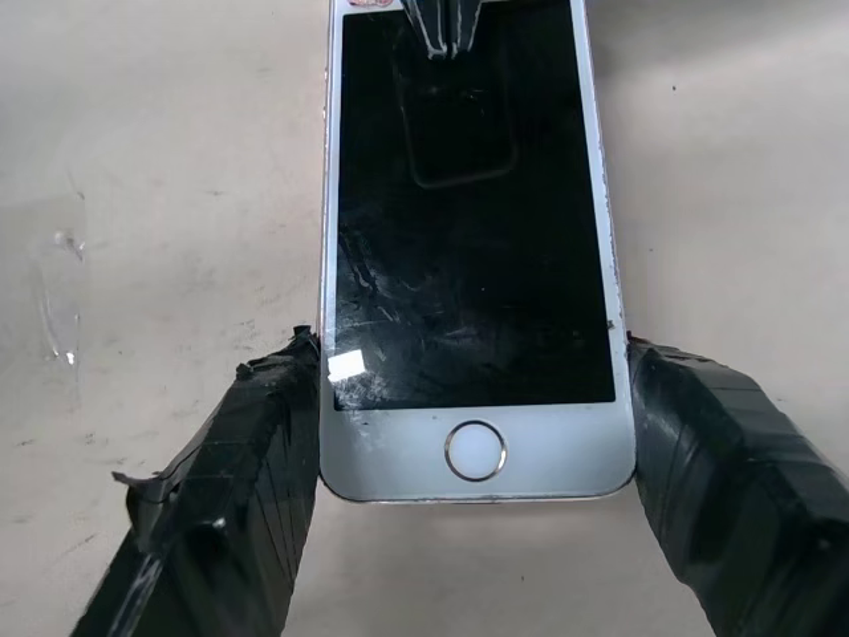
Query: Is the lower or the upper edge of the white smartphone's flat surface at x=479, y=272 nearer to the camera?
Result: Lower
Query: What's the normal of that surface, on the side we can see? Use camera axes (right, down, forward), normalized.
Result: [-0.09, -0.24, -0.97]
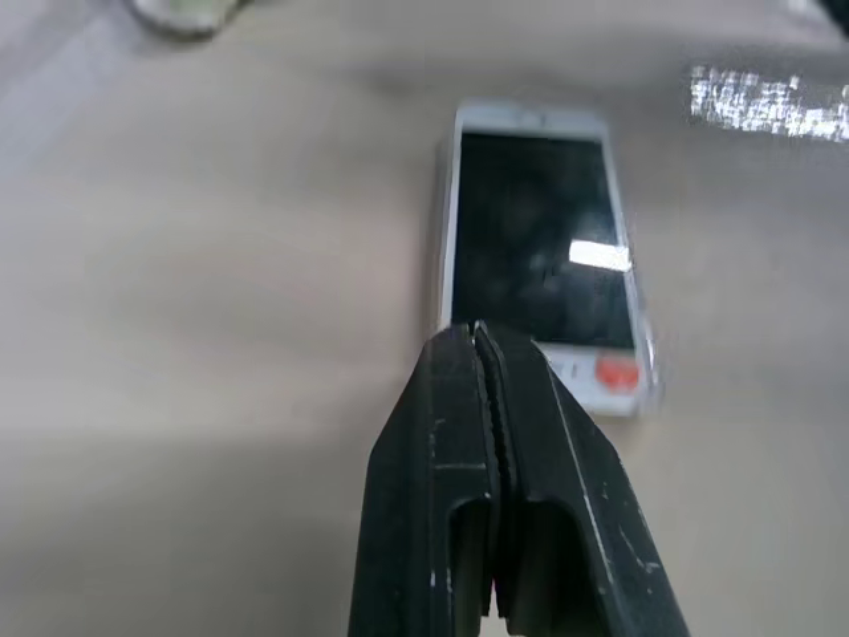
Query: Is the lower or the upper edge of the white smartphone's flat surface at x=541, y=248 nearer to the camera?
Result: Lower
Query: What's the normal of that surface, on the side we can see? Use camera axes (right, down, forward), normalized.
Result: [0.03, -0.51, -0.86]
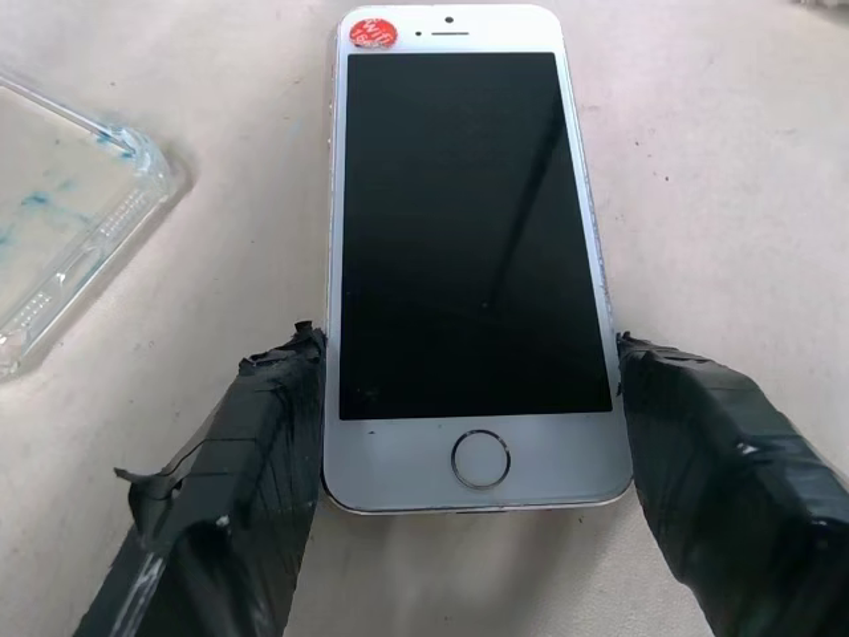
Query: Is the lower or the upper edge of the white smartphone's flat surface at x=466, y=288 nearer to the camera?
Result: Lower
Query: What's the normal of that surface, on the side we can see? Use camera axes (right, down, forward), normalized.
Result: [0.02, -0.37, -0.93]
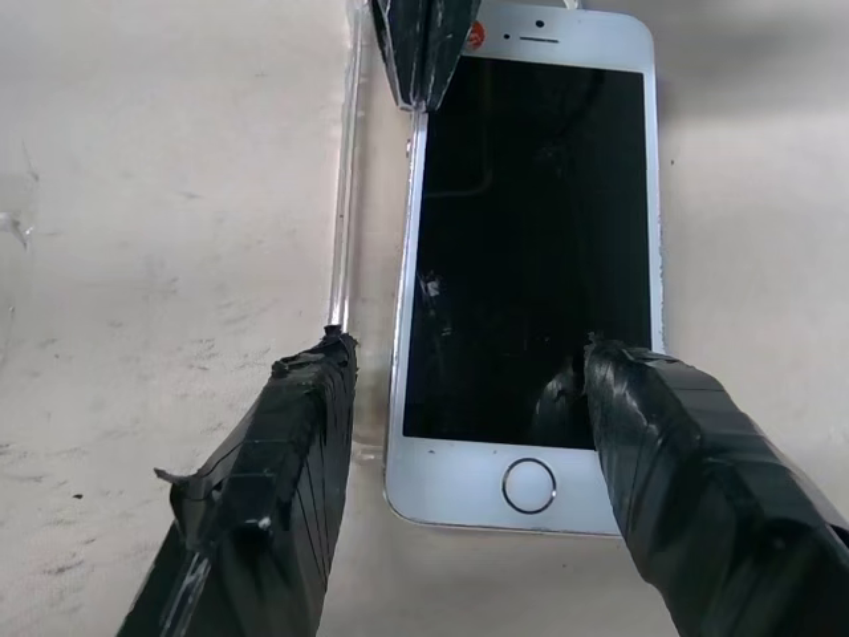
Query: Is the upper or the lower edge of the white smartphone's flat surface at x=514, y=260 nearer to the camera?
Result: Lower
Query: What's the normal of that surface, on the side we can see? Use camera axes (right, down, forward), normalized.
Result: [0.05, -0.24, -0.97]
